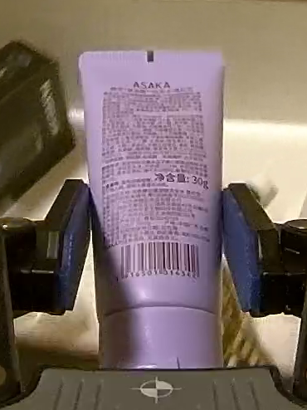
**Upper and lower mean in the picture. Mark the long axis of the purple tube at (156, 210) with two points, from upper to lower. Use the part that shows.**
(152, 49) and (160, 370)

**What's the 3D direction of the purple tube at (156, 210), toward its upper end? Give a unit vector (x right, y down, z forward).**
[-0.02, -0.96, 0.28]

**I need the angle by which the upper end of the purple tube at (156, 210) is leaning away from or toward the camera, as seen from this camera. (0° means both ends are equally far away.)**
away by 17°

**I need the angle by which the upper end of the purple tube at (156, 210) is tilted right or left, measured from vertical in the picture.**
left by 1°

